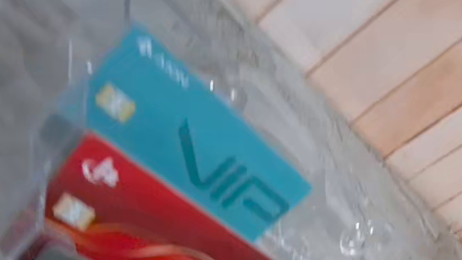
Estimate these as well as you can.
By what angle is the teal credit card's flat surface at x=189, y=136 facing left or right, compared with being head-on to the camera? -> 11° right
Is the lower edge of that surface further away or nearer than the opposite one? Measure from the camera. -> Further away
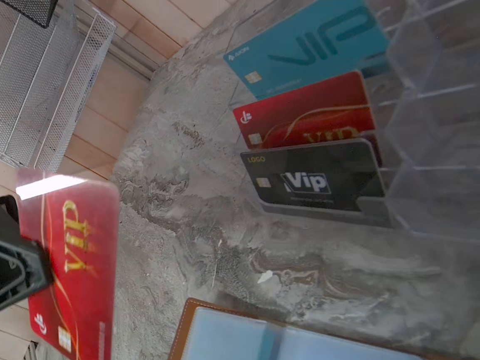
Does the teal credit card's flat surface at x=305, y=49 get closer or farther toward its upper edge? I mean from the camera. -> Closer
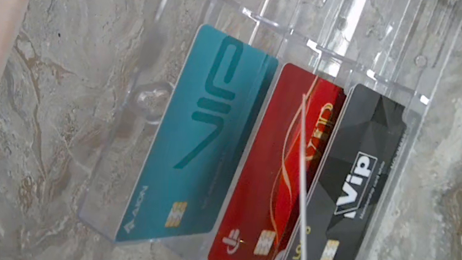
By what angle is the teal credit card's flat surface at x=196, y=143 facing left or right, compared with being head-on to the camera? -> 38° right
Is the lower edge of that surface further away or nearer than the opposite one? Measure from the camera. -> Further away
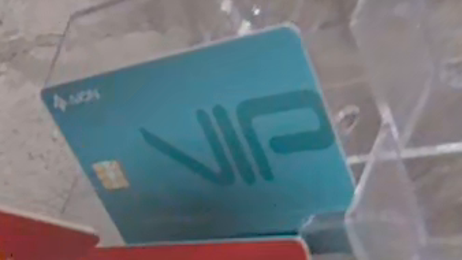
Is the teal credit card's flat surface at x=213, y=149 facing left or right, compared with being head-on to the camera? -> Left
